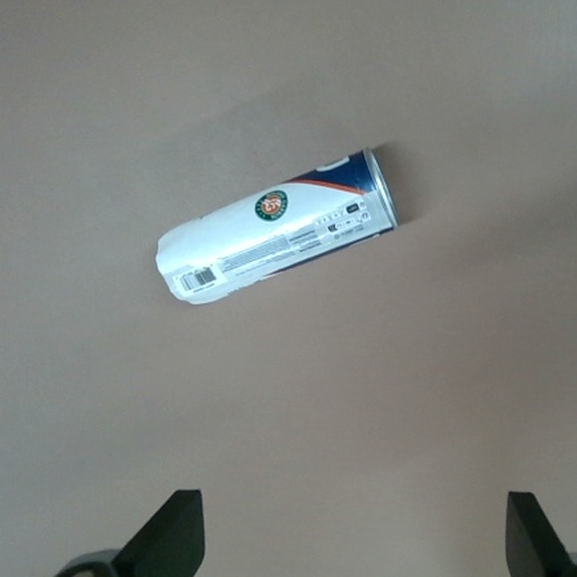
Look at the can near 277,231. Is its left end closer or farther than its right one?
Farther
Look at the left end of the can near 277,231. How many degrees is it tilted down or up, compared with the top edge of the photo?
23° down
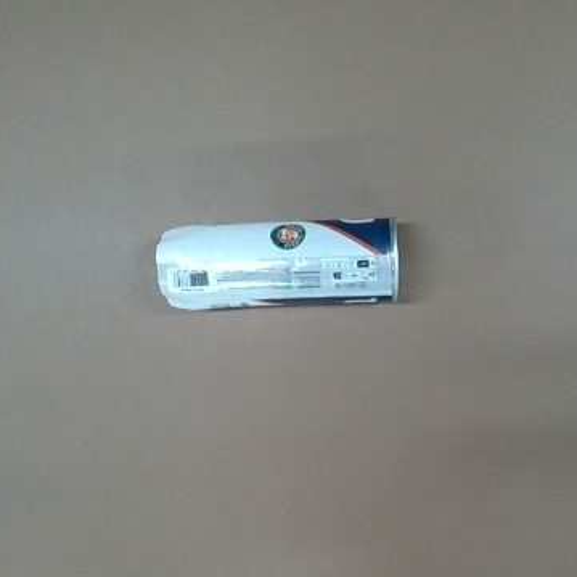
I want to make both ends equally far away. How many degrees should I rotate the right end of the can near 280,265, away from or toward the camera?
Turn it 9° away from the camera
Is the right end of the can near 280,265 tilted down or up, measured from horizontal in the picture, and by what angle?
3° up
